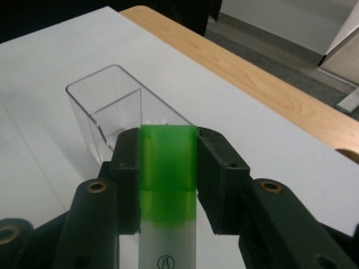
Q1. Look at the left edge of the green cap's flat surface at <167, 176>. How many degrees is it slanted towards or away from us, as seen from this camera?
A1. 5 deg towards us

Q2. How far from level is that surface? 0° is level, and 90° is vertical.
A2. 33 deg

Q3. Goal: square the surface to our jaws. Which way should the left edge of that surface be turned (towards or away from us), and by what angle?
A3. 0 deg

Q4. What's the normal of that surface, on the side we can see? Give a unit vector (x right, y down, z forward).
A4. [0.14, -0.11, -0.98]

